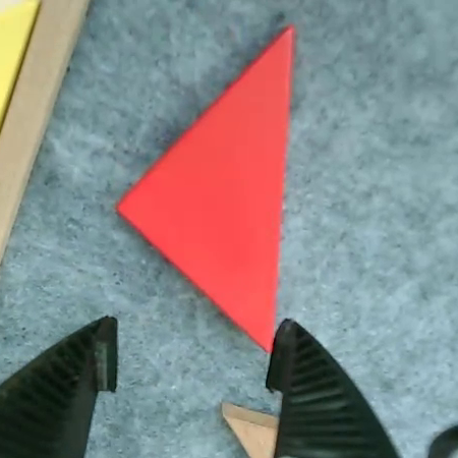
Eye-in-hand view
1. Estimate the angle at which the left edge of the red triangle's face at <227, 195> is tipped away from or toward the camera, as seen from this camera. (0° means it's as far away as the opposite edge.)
6° toward the camera
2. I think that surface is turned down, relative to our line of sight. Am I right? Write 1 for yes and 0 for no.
1
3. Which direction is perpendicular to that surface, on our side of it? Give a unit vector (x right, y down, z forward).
[0.11, 0.30, -0.95]
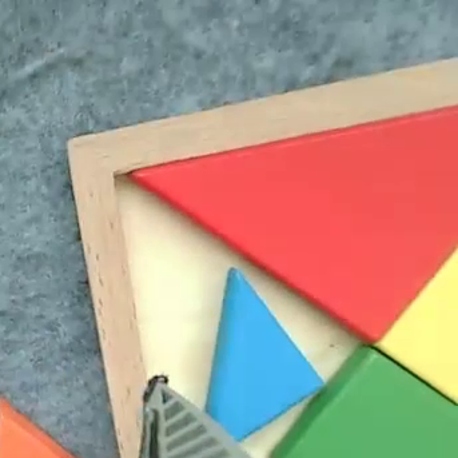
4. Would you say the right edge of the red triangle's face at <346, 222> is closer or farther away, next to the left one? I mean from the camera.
farther away
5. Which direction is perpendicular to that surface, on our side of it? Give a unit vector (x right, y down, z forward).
[0.23, 0.02, -0.97]
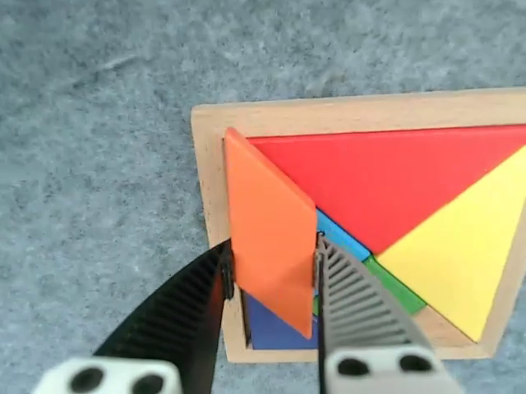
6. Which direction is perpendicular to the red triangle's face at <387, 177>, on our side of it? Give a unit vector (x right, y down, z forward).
[-0.02, 0.46, -0.89]
